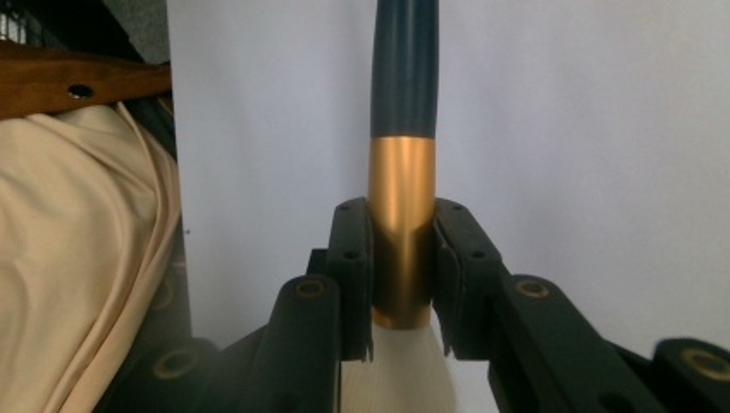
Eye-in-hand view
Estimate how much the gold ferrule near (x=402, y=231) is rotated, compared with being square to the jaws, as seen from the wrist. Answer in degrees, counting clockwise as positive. -1
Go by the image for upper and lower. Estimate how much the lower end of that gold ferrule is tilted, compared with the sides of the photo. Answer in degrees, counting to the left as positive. 0
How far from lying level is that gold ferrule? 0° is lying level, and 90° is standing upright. 16°.
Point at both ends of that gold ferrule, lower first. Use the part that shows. (x=402, y=328) and (x=403, y=137)
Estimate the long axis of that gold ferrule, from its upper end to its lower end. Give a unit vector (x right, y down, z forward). x=0.00, y=1.00, z=0.06
